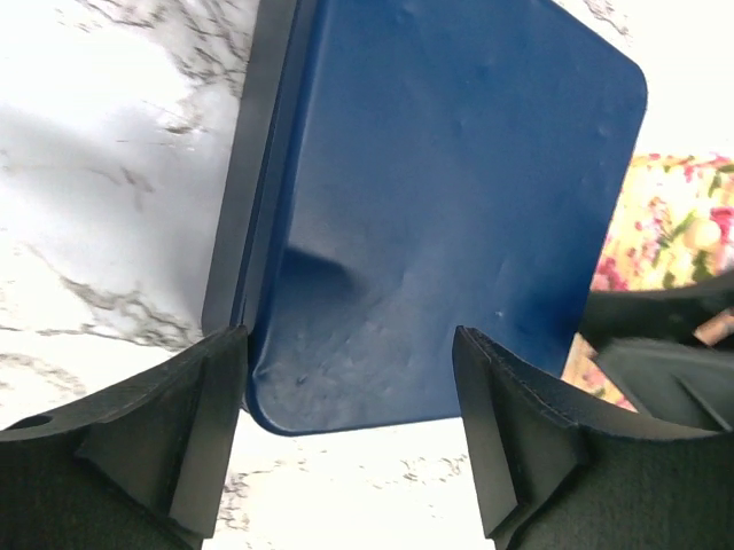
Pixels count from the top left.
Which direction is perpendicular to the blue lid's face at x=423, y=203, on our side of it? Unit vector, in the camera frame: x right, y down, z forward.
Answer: [0.50, 0.26, -0.83]
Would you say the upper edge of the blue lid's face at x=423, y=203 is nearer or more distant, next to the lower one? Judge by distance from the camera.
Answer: nearer
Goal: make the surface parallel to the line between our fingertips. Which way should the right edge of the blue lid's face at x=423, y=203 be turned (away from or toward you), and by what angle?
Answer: turn it 30 degrees toward me
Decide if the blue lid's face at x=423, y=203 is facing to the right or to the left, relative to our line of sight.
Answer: to the right
